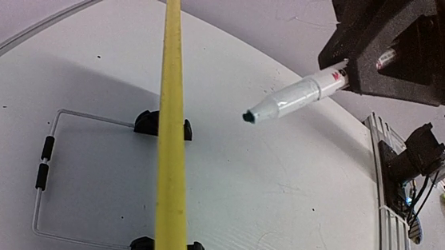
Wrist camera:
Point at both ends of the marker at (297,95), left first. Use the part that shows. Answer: (244,121) and (351,71)
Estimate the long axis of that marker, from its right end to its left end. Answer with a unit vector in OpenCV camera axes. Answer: [-0.83, 0.40, -0.39]
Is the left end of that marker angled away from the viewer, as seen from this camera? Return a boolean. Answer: False
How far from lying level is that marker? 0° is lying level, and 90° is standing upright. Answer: 20 degrees.
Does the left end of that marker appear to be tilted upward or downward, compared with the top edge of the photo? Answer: Down.
